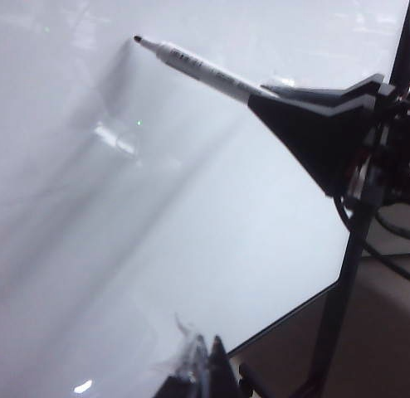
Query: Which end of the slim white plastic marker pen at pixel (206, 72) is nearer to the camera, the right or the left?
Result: the right end
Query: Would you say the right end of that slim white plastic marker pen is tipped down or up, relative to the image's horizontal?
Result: down
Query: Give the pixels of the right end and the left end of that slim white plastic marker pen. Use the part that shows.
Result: (272, 104) and (134, 36)
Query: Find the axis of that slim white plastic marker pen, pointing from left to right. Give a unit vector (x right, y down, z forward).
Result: (0.84, 0.47, -0.26)
